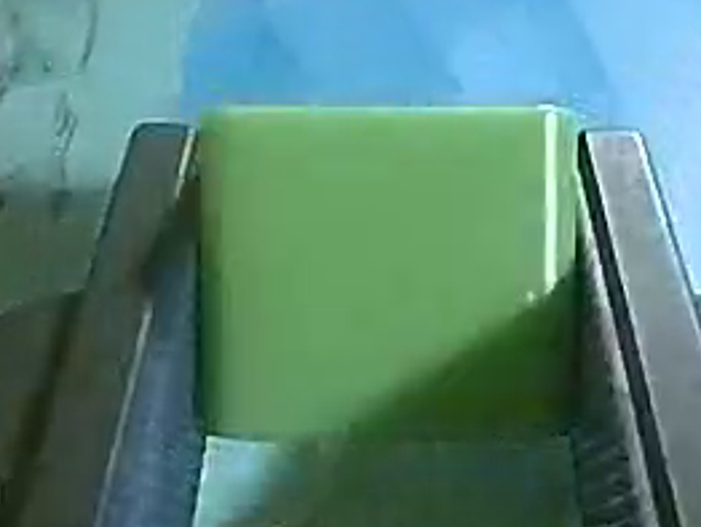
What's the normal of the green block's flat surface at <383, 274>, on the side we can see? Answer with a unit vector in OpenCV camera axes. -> (-0.01, -0.03, -1.00)
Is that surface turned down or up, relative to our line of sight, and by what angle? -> 1 deg up
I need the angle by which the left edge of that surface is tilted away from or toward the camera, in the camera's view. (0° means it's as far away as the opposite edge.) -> 0 deg
